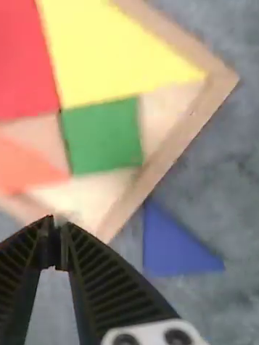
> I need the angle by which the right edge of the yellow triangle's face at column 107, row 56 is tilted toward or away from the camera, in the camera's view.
7 degrees away from the camera
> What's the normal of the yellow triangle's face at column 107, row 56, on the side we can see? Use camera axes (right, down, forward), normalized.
(0.19, 0.31, -0.93)
